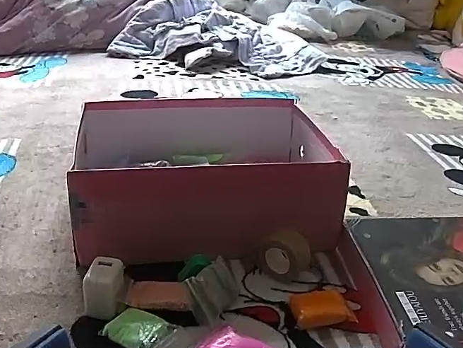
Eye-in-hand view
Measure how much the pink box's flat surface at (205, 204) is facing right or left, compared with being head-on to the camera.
right by 9°
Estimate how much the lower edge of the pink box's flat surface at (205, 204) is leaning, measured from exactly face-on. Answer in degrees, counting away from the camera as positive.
30
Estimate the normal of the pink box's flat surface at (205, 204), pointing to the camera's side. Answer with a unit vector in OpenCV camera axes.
x=0.17, y=0.45, z=-0.88
